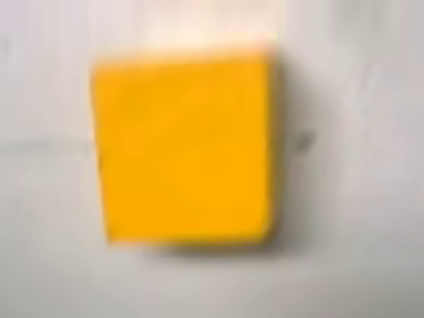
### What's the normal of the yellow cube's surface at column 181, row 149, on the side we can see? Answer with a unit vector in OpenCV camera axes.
[-0.17, 0.11, -0.98]

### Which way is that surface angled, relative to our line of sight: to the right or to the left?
Left

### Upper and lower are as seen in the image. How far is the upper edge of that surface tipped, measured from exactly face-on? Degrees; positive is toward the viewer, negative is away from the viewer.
6

